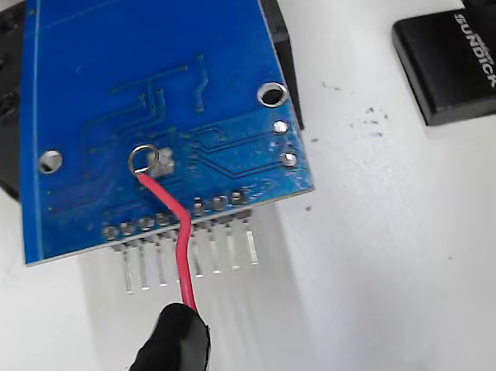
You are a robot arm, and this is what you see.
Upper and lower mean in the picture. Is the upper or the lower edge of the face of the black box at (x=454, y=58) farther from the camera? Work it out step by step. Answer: Normal (right, down, forward): x=-0.18, y=-0.39, z=-0.90
Result: The upper edge
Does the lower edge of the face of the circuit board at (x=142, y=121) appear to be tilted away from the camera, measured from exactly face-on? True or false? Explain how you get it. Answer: Normal (right, down, forward): x=-0.16, y=-0.39, z=-0.91
Result: False
